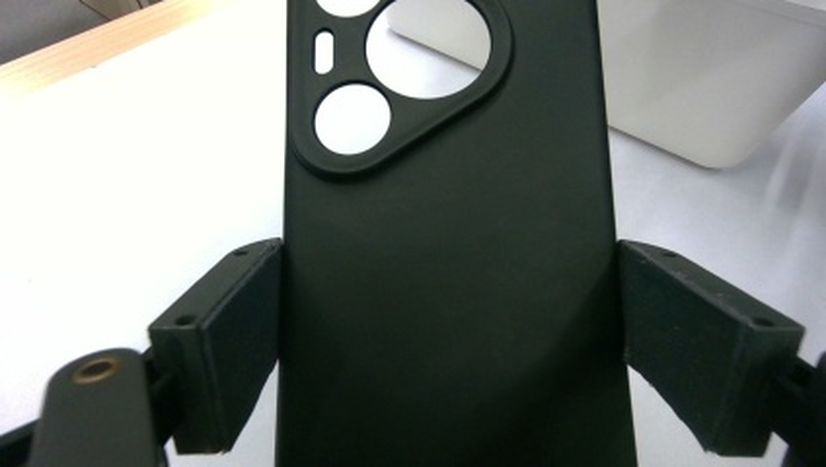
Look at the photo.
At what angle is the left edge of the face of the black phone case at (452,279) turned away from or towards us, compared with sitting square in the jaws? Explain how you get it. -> Normal (right, down, forward): (-0.03, -0.08, -1.00)
Line between the fingertips: (1.00, 0.00, 0.00)
Result: Away by 2°.
